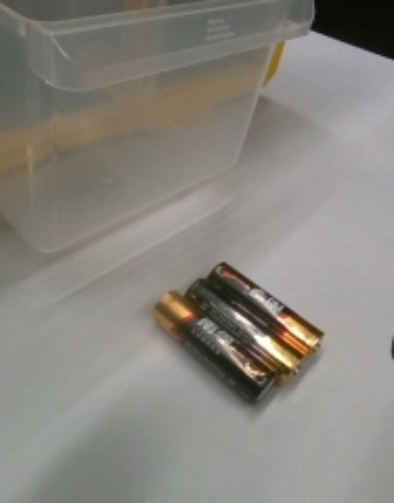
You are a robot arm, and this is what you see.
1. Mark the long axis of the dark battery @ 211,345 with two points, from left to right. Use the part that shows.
159,300 and 266,393
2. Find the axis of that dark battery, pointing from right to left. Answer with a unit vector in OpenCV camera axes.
[-0.74, -0.57, 0.37]
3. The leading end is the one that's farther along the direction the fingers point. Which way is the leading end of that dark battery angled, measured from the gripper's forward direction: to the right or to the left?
Left
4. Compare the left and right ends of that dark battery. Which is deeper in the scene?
Left
